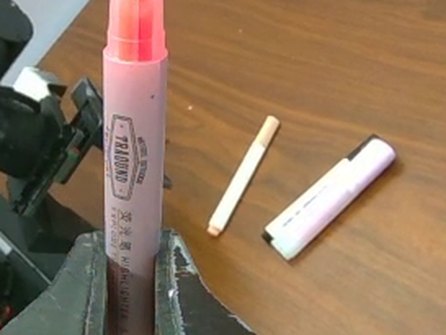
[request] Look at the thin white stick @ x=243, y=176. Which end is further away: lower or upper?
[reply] upper
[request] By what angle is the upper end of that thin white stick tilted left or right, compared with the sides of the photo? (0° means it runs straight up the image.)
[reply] 29 degrees right
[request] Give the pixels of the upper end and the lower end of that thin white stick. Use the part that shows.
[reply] x=275, y=117 and x=211, y=235
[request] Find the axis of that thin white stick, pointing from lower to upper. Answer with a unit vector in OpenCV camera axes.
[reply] (0.46, -0.83, 0.31)
